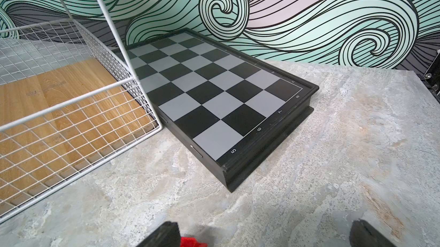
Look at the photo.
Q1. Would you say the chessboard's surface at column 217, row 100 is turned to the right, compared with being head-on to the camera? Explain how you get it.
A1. Normal (right, down, forward): (-0.15, -0.72, -0.67)
Result: Nope

